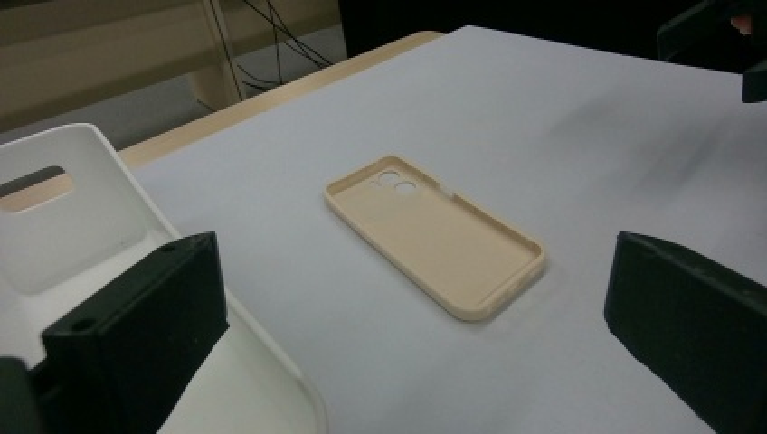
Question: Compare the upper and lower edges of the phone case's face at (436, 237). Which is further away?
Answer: The upper edge

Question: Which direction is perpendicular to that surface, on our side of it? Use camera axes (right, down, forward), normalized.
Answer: [-0.05, -0.76, -0.65]

